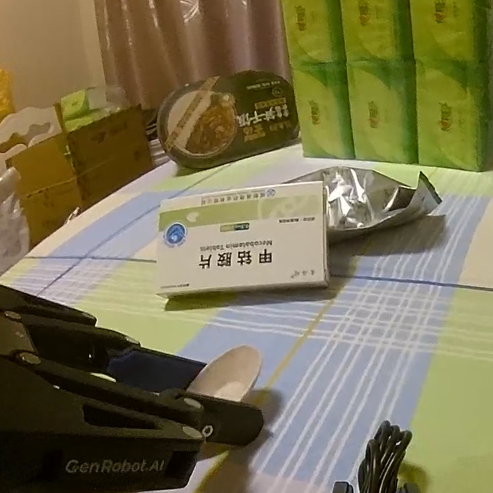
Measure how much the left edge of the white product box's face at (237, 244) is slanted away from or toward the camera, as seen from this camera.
Away from the camera by 19°.
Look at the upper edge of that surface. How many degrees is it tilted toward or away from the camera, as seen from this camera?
Away from the camera by 16°.
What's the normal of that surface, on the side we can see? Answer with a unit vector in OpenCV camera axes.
(-0.29, -0.26, -0.92)
